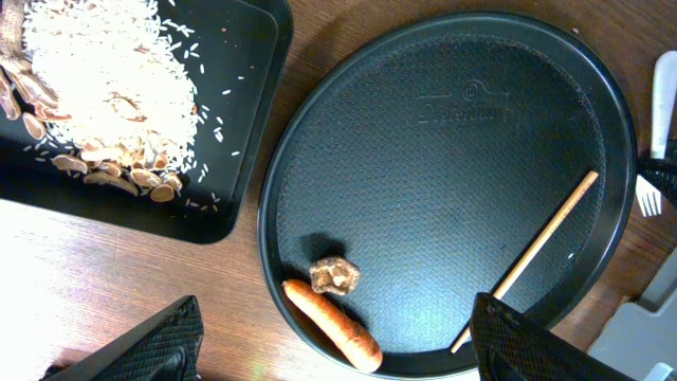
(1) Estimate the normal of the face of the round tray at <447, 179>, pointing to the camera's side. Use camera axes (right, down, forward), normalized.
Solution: [0.15, 0.32, -0.93]
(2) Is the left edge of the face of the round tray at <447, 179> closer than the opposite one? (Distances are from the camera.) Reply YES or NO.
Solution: YES
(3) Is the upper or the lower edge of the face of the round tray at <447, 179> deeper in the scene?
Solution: lower
